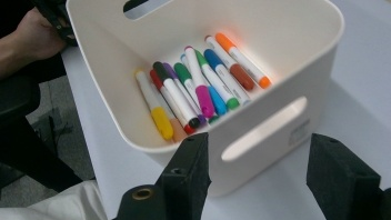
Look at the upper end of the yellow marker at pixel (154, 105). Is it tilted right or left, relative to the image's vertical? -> left
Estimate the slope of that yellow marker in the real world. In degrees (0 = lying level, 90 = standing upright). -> 0°
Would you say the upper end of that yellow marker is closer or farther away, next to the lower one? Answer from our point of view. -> farther away
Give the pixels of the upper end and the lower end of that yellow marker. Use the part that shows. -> (137, 69) and (170, 139)
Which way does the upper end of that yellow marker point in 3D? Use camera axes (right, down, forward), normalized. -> [-0.39, -0.67, 0.64]
